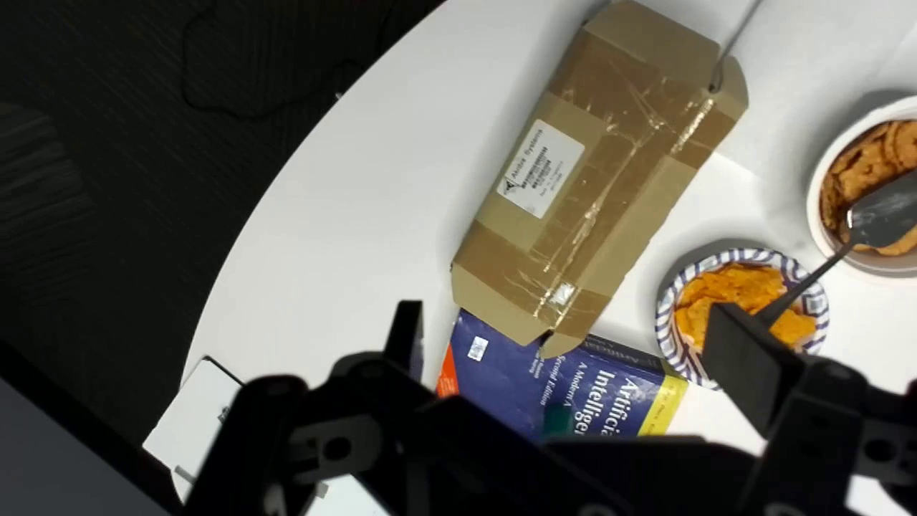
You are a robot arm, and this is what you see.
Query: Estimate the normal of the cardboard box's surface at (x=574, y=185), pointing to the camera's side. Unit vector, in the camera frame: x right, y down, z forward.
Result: (-0.36, 0.22, -0.91)
